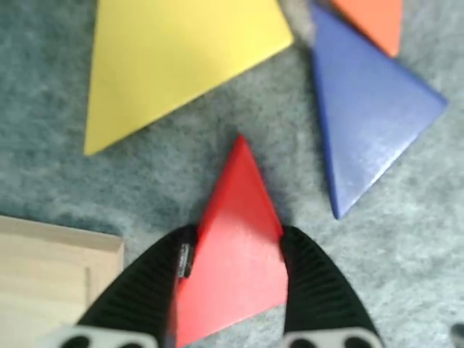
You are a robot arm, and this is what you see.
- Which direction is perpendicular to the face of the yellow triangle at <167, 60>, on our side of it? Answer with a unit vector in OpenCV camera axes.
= [-0.03, 0.44, -0.90]
